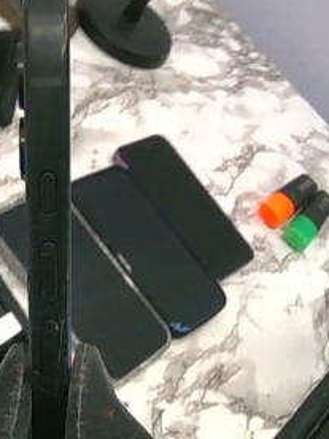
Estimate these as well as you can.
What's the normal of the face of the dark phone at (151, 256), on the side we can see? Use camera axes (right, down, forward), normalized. (0.53, -0.56, -0.64)
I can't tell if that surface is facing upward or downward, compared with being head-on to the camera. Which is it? up
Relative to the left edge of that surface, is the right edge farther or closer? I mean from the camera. farther
